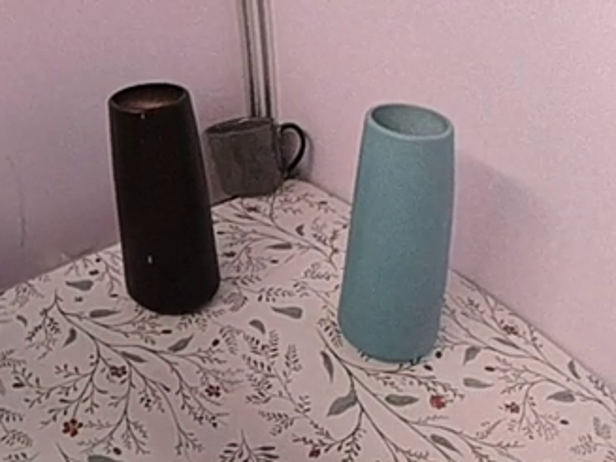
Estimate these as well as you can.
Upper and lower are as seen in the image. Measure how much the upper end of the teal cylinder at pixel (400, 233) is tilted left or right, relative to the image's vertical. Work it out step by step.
Ends: upper (413, 105); lower (379, 359)
Result: Right by 8°
